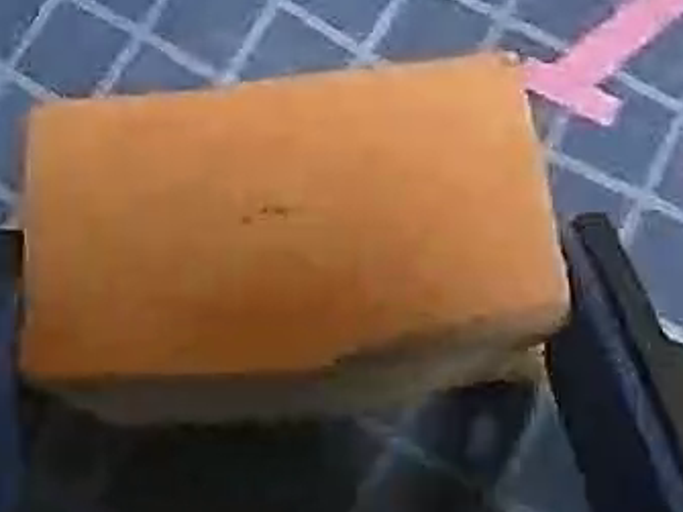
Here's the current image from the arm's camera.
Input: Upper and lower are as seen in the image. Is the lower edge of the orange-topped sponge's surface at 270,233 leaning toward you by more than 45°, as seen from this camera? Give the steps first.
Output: Normal (right, down, forward): x=-0.02, y=-0.37, z=-0.93
Result: nope
